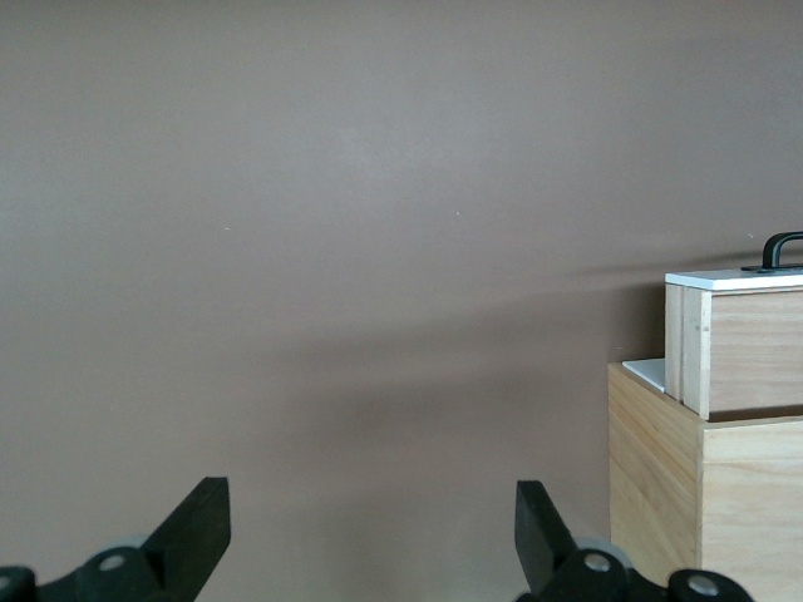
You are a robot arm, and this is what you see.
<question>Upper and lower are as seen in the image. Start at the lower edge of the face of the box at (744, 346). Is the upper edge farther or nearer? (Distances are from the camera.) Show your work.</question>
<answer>Normal (right, down, forward): (0.00, 0.13, -0.99)
Result: Nearer</answer>
